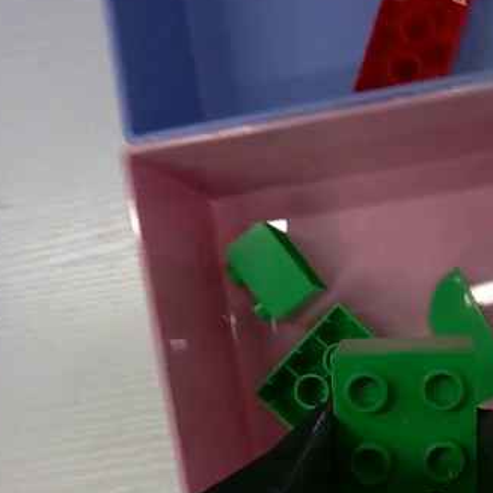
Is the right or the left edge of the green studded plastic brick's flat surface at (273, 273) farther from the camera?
left

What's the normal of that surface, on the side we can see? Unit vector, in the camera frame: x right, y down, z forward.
x=-0.28, y=-0.09, z=-0.96

